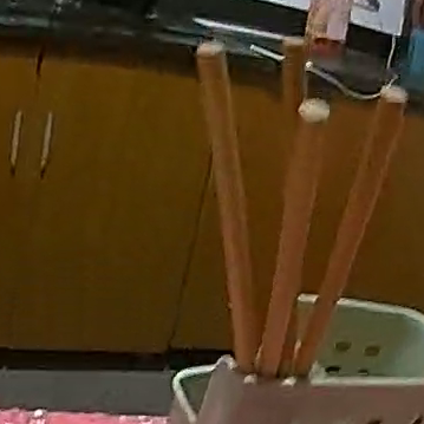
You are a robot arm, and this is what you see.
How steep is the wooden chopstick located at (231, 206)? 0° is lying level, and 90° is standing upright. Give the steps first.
Ends: upper (208, 41); lower (247, 372)
Axis, lower to upper (right, down, forward): x=-0.10, y=-0.82, z=-0.57
Up: x=0.24, y=-0.92, z=-0.31
Result: 65°
